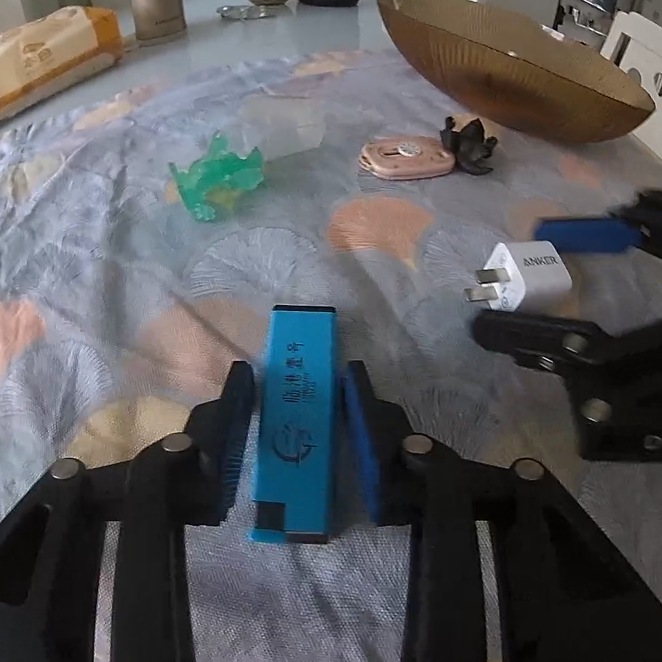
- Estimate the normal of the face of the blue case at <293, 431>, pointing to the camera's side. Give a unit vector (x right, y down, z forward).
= [0.03, -0.52, -0.86]
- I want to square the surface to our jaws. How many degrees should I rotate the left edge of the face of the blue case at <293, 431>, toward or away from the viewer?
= turn it toward the viewer by 4°
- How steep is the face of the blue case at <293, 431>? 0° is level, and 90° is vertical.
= 3°
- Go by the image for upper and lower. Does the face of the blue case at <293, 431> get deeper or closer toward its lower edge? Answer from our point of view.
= closer
